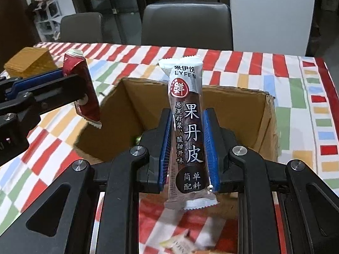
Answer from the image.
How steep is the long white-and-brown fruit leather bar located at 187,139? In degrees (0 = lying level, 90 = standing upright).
22 deg
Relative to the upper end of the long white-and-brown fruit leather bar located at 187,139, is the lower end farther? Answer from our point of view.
No
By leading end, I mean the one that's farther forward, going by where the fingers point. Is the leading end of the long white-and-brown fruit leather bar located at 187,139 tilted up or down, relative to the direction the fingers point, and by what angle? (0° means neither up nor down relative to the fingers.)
41 deg up
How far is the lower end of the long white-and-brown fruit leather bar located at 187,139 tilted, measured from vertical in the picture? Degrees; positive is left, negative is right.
-2
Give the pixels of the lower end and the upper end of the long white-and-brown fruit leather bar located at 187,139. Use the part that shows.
191,220 and 184,56
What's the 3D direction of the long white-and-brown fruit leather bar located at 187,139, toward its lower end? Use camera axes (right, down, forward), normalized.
x=0.00, y=0.97, z=-0.25
